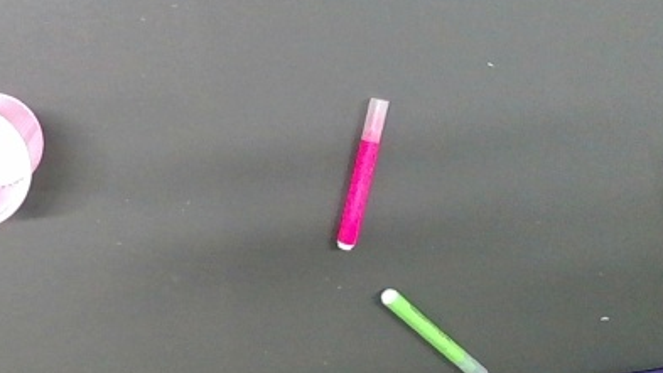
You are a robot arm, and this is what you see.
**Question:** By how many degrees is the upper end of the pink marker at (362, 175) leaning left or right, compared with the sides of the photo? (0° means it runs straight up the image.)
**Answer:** 13 degrees right

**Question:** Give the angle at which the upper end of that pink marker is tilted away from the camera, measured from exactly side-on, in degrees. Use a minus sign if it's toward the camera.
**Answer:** -9

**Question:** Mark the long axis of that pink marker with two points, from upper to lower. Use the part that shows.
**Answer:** (380, 99) and (345, 249)

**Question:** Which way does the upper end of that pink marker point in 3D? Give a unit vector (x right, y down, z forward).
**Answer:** (0.20, -0.96, -0.18)

